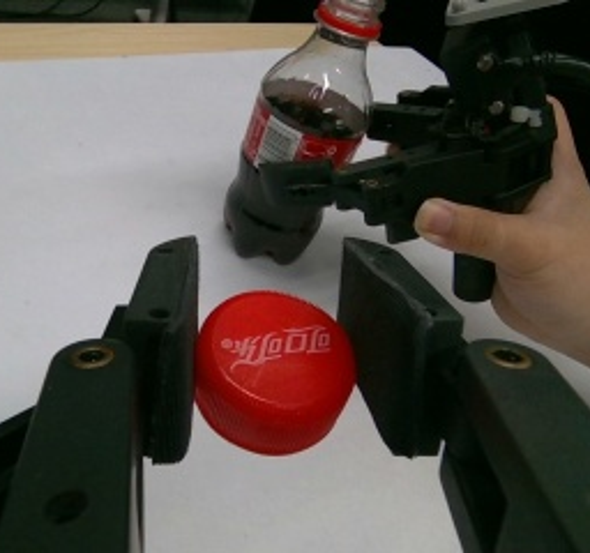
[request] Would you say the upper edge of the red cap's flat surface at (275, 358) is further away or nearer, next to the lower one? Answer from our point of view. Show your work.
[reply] Normal (right, down, forward): x=0.23, y=-0.66, z=-0.72
Result: Further away.
